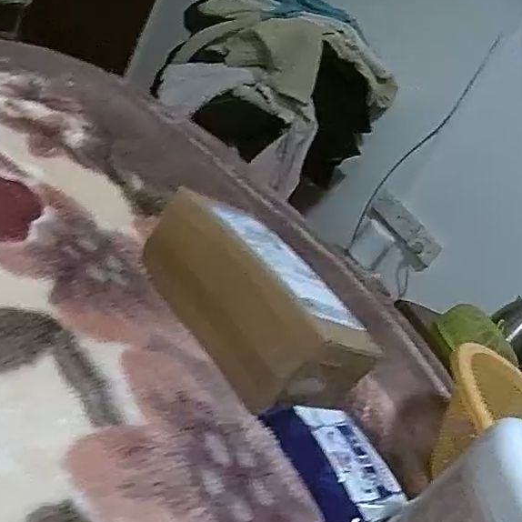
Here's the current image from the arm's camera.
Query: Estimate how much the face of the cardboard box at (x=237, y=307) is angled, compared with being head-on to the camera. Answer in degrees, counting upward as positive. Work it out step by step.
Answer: Normal (right, down, forward): [-0.58, -0.21, -0.79]
Result: 11
